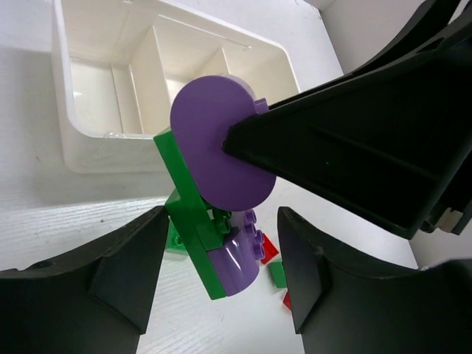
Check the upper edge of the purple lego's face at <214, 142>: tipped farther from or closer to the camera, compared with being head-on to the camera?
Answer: Closer.
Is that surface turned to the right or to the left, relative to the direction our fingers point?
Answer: Left.
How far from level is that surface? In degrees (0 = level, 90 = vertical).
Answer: 63°.
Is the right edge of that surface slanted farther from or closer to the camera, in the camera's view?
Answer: Closer.
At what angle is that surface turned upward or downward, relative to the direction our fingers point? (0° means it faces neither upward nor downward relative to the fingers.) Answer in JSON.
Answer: {"direction": "up", "degrees": 28}
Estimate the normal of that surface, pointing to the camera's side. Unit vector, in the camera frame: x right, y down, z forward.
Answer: (-0.13, 0.38, -0.92)
